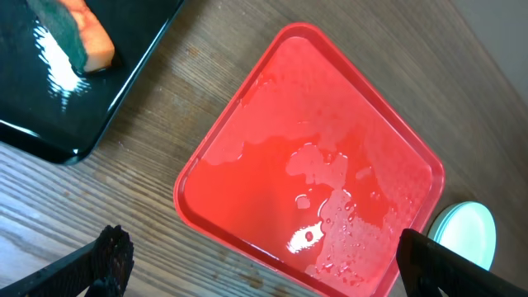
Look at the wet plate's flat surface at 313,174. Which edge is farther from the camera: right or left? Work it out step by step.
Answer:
Normal (right, down, forward): x=0.38, y=0.10, z=-0.92
Result: The right edge.
